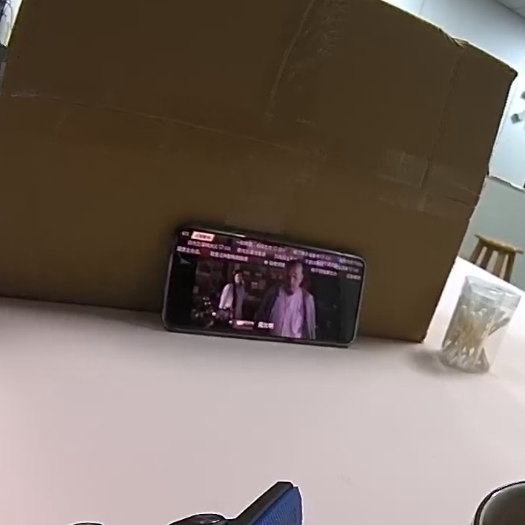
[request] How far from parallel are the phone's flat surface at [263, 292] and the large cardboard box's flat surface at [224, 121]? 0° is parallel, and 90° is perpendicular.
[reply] 17°
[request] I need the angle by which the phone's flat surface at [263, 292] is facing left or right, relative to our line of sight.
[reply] 21° right
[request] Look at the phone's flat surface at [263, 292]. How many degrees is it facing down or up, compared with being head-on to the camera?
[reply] 3° down
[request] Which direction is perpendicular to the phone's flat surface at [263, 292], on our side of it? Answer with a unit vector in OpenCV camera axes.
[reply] x=0.36, y=0.00, z=-0.93
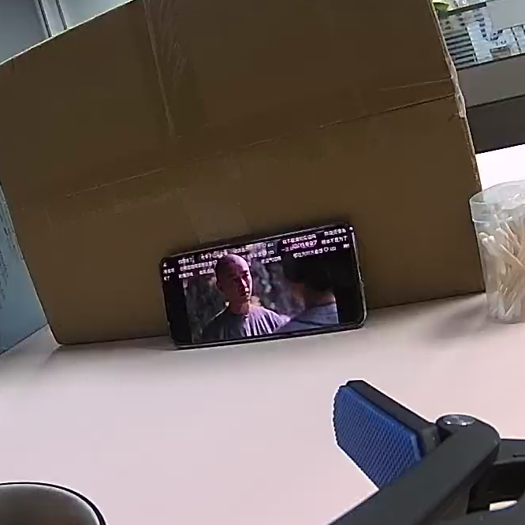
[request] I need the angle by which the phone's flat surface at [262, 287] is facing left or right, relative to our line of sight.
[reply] 21° left
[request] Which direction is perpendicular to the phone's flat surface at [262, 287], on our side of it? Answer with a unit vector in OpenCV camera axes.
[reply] x=-0.36, y=0.02, z=-0.93
